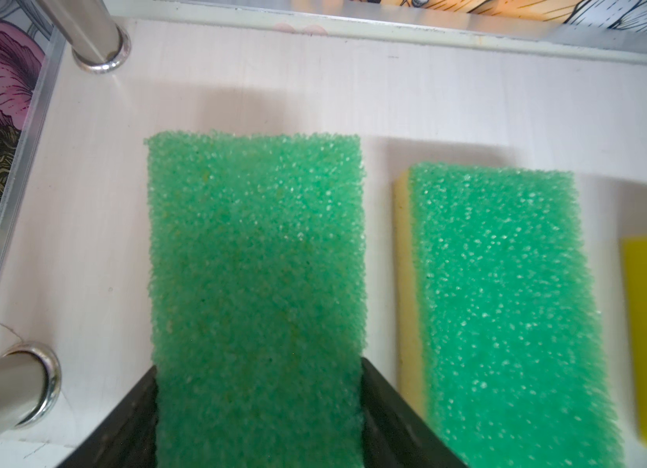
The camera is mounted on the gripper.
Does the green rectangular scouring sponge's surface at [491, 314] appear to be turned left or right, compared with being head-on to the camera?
Right.
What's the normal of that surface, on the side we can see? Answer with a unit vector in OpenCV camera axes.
[0.22, -0.19, -0.96]
